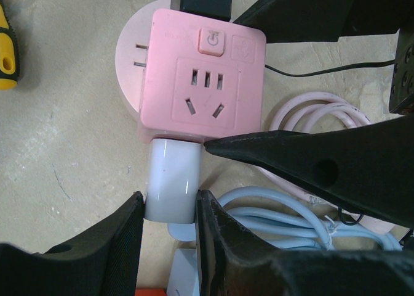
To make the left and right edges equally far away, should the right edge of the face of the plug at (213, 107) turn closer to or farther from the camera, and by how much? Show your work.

Normal (right, down, forward): [0.24, -0.09, -0.97]
Result: Turn it 16° closer to the camera

